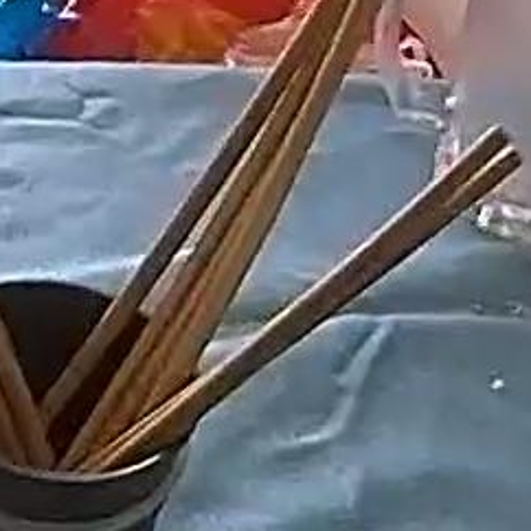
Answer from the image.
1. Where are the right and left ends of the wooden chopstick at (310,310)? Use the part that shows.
(510,142) and (101,473)
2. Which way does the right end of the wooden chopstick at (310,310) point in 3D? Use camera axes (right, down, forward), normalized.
[0.72, -0.58, -0.38]
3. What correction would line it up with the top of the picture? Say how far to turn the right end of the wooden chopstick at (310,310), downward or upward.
Turn it down by 39 degrees
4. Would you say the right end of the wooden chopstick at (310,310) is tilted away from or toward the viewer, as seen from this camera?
Toward
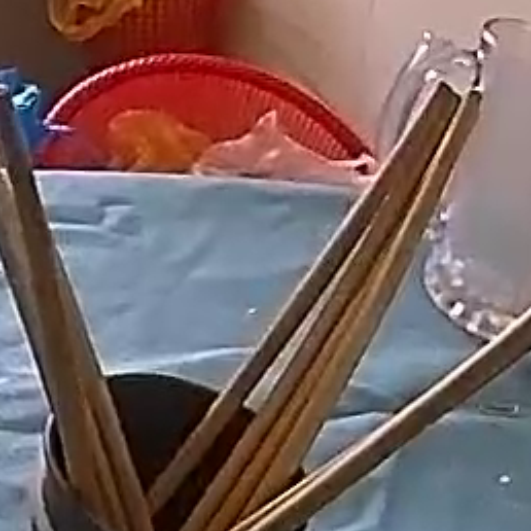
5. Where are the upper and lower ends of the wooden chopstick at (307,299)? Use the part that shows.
(451,88) and (150,505)
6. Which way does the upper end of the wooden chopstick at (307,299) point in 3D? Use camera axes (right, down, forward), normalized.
[0.61, -0.79, -0.07]
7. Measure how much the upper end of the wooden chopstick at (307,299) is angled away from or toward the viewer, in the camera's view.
Toward by 4 degrees
